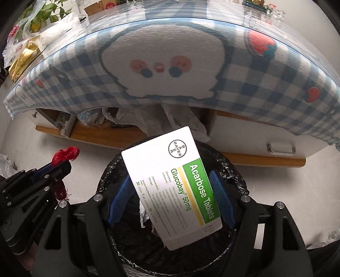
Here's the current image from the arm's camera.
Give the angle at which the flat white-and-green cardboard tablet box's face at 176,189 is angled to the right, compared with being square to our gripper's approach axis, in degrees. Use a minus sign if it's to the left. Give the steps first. Normal (right, down, forward): [0.09, -0.18, -0.98]
Fingers: [0.02, -0.25, 0.97]
Result: 7
